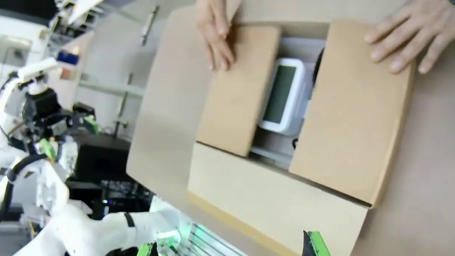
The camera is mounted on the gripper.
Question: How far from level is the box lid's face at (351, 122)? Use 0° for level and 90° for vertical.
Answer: 1°

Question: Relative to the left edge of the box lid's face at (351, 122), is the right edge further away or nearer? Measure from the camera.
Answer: nearer

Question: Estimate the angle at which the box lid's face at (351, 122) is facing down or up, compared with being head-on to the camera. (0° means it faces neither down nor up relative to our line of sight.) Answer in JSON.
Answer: {"direction": "up", "degrees": 14}

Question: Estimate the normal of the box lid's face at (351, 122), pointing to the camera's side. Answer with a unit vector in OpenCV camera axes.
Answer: [-0.63, -0.19, -0.75]

